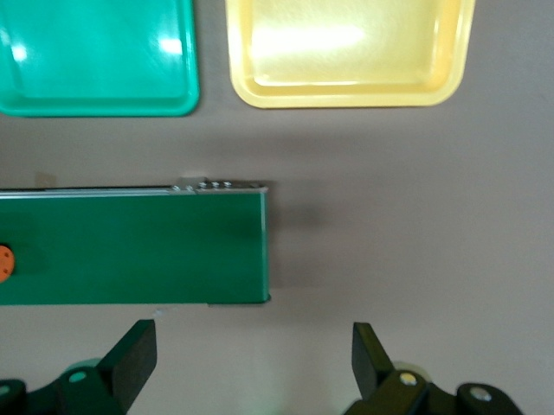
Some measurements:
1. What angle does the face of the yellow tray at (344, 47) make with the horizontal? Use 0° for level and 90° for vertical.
1°
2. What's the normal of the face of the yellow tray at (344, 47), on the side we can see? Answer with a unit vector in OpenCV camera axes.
x=-0.01, y=0.36, z=-0.93
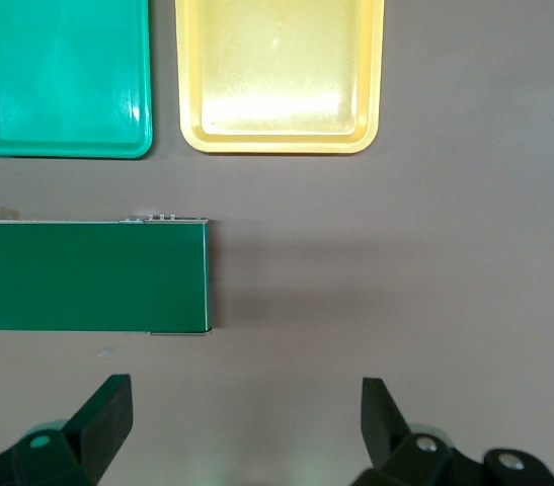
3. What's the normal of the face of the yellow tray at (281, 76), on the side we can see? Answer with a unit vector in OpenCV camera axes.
x=0.00, y=0.21, z=-0.98
